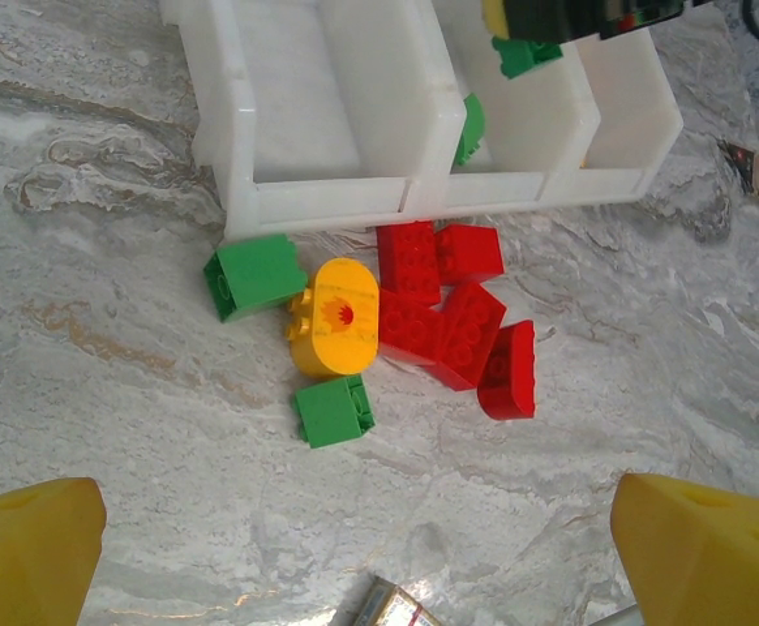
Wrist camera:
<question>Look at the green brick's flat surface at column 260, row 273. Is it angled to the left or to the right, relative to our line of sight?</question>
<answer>to the right</answer>
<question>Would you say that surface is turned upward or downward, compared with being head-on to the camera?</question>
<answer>upward</answer>
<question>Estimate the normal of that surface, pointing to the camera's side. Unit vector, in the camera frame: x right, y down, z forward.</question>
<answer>[0.50, -0.22, -0.84]</answer>
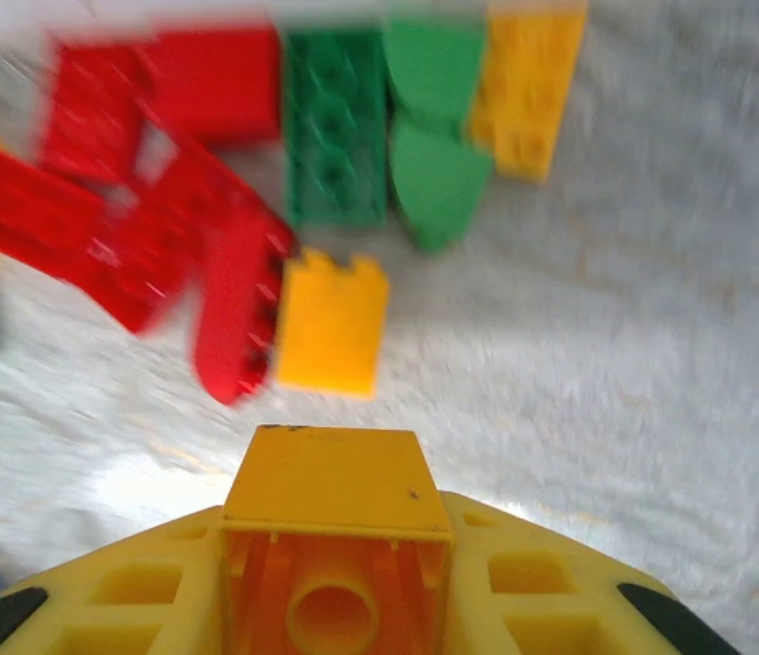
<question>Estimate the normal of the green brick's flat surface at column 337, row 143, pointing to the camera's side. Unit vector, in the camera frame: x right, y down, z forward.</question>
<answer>[-0.06, 0.16, -0.98]</answer>
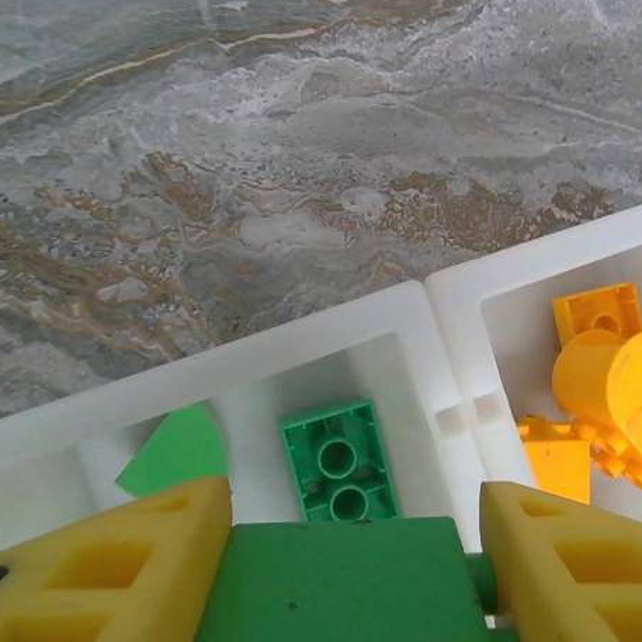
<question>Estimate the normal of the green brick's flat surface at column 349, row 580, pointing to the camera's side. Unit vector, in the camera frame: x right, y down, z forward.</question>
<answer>[-0.07, -0.94, -0.33]</answer>
